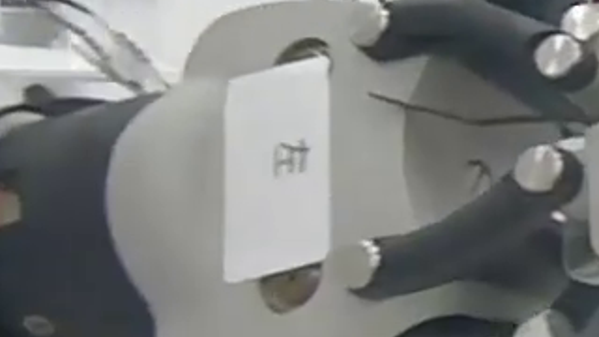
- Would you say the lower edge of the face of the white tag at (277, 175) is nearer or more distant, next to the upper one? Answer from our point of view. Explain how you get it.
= Normal (right, down, forward): (-0.70, -0.28, -0.66)
Result: Nearer
